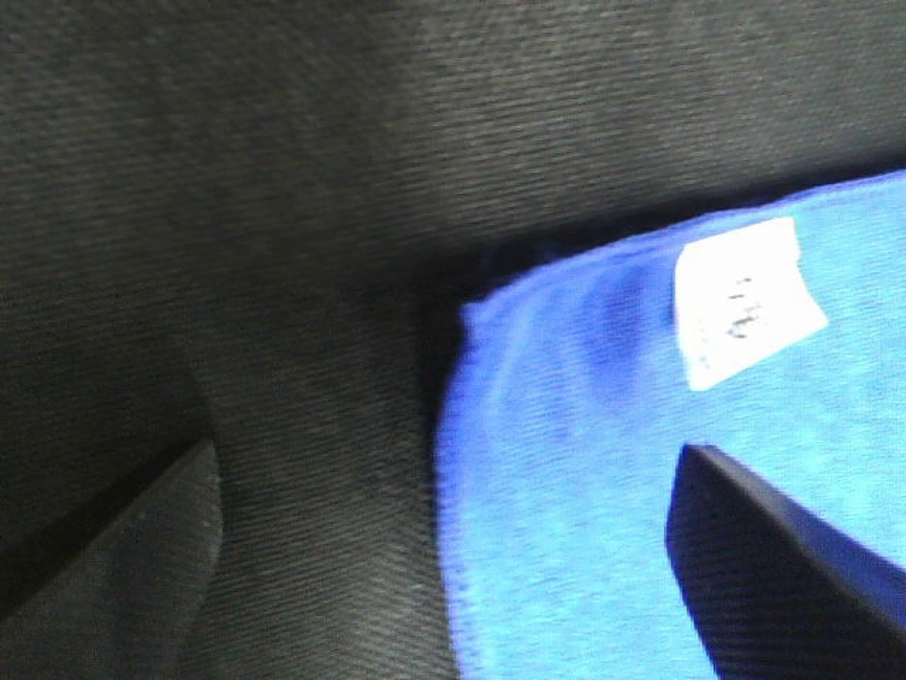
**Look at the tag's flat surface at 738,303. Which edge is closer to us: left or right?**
Left.

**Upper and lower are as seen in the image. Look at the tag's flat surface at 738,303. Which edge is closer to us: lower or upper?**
Upper.

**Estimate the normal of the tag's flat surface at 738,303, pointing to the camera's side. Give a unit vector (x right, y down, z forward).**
(0.31, 0.27, -0.91)

